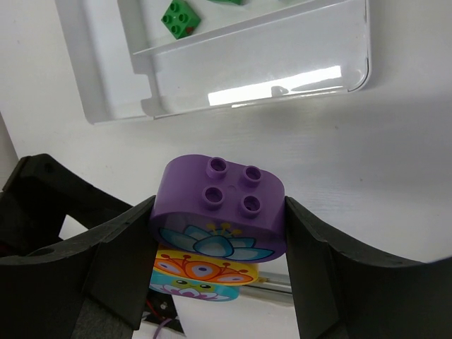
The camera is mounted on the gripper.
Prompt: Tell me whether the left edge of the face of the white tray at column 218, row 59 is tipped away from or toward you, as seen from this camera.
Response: away from me

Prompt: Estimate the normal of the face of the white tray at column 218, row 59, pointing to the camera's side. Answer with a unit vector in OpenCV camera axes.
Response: (-0.47, 0.30, -0.83)

